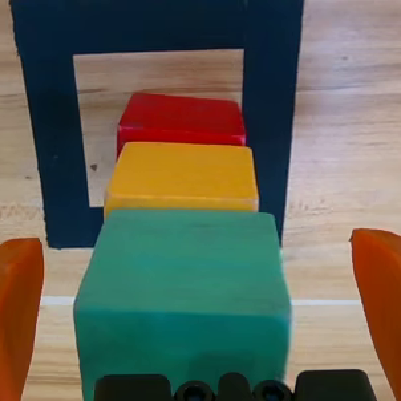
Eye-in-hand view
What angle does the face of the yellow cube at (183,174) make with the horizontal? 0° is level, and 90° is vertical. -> 84 degrees
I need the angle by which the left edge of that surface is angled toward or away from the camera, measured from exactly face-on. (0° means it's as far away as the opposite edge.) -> 5 degrees toward the camera
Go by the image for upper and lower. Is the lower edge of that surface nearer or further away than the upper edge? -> nearer
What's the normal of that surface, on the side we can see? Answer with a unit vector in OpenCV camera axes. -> (0.06, -0.85, -0.52)
